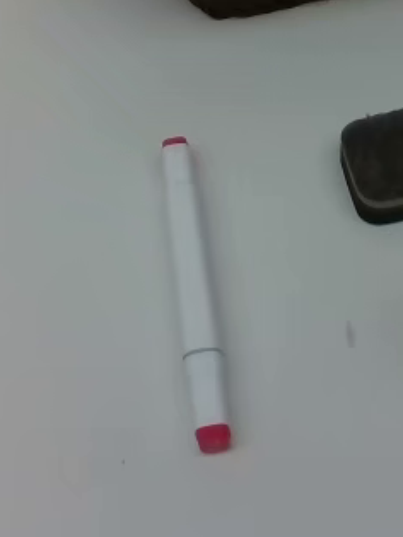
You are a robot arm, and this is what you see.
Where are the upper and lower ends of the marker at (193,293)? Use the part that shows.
(173,137) and (214,453)
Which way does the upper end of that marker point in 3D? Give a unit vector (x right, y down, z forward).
[-0.11, -0.80, 0.59]
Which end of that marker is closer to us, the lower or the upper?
Lower
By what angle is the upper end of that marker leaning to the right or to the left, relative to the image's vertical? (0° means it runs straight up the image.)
7 deg left
